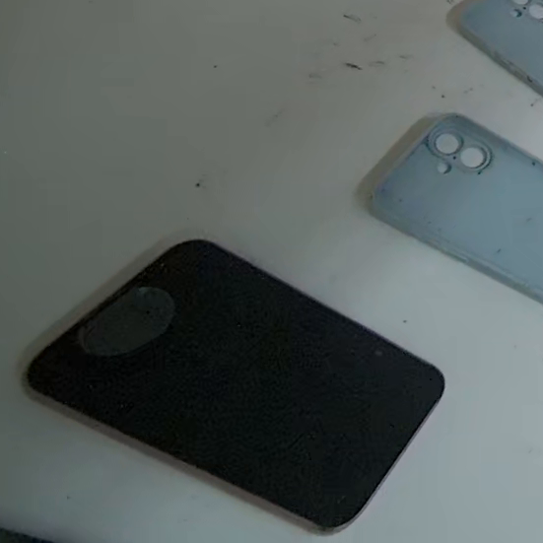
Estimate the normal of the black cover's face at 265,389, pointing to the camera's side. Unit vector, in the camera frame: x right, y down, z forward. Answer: x=0.09, y=-0.39, z=-0.92
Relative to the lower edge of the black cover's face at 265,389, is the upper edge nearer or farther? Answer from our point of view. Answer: farther
